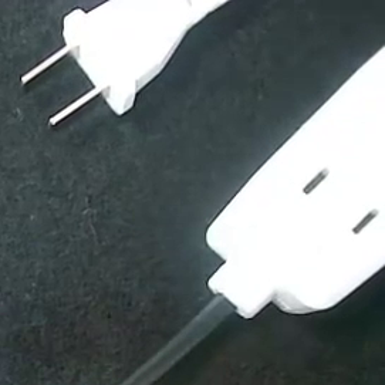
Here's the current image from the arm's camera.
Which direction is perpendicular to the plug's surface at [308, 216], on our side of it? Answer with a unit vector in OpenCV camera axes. x=0.00, y=-0.26, z=-0.97
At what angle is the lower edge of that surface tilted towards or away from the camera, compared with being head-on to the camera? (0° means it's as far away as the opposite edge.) towards the camera by 13°
